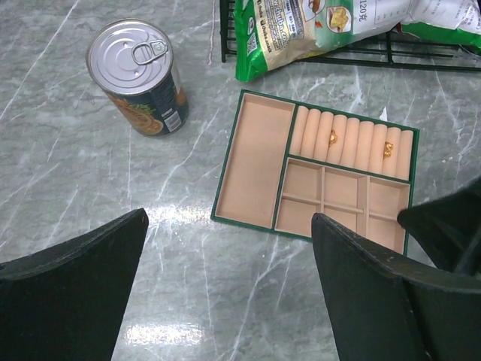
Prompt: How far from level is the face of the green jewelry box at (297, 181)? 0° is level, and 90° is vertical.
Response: 2°.

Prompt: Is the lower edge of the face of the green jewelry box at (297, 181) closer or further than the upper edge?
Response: Closer.

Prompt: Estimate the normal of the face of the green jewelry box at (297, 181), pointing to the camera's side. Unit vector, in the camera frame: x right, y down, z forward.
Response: x=0.01, y=-0.20, z=-0.98

